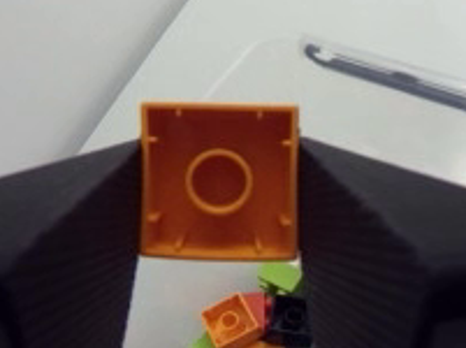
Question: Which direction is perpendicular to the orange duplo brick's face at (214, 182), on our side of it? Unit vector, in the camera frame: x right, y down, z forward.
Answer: (0.02, 0.19, -0.98)

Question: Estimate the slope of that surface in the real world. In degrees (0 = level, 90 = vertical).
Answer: 48°

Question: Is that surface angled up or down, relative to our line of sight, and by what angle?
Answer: down by 12°

